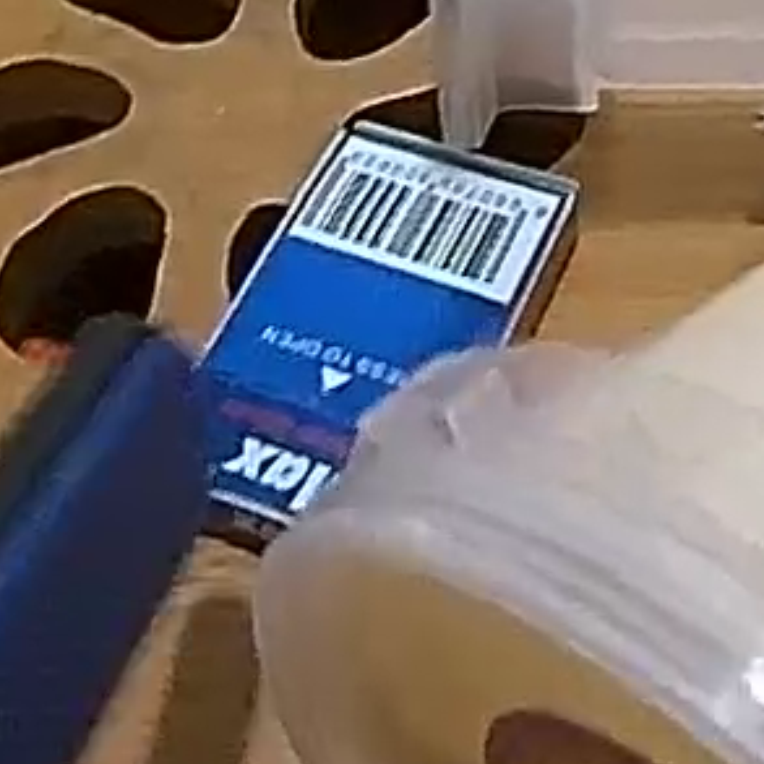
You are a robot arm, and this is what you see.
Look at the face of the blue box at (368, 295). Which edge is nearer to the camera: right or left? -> The right edge
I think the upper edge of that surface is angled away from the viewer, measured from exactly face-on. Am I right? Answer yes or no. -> Yes
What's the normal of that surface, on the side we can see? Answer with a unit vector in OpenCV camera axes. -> x=-0.12, y=-0.56, z=-0.82
